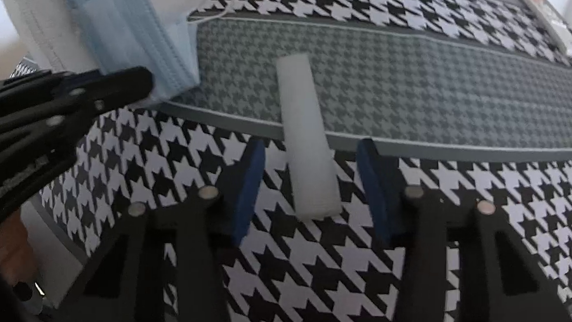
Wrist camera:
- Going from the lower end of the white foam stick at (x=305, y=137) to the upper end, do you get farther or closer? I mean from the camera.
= farther
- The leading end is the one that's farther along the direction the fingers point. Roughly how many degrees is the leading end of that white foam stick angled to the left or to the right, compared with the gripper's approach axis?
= 11 degrees left
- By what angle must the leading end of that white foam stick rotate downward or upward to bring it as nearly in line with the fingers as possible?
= turn it 32 degrees down
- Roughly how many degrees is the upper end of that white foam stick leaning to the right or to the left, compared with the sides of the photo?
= 10 degrees left
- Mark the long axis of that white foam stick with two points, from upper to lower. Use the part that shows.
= (x=291, y=55) and (x=320, y=218)
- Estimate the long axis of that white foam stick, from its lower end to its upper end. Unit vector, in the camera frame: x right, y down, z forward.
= (-0.10, -0.90, 0.42)
